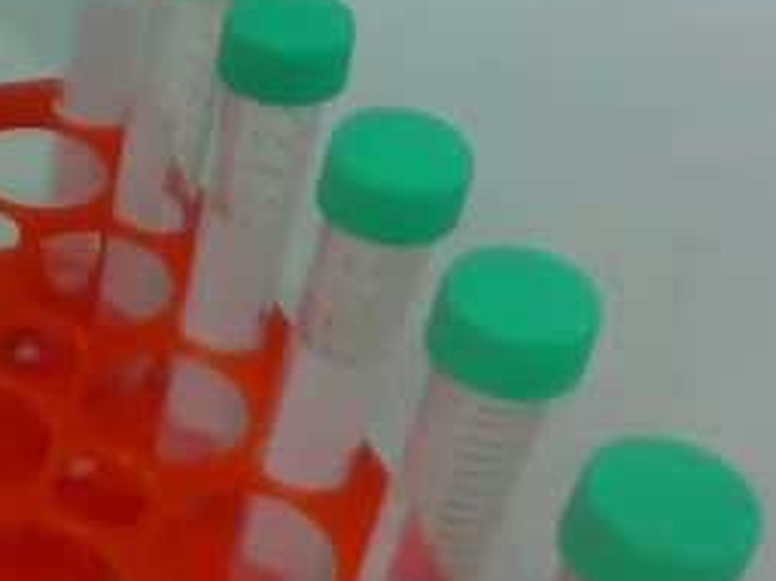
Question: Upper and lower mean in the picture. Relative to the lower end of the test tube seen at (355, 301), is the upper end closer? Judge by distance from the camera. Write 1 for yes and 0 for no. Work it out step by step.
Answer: Ends: upper (417, 111); lower (296, 488)
Axis, lower to upper (right, down, forward): (0.23, -0.71, -0.66)
Result: 1

